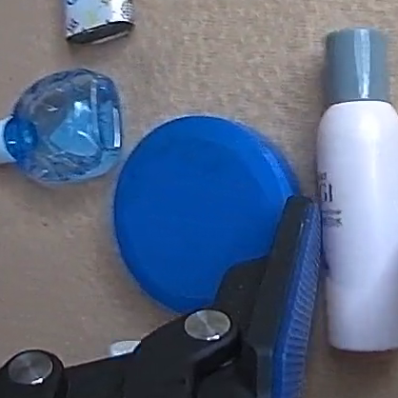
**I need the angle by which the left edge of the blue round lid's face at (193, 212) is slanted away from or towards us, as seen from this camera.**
28 degrees away

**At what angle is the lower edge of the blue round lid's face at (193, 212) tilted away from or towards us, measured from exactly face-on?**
4 degrees away

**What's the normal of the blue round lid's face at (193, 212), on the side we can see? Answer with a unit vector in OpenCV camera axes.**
x=-0.46, y=0.04, z=-0.89

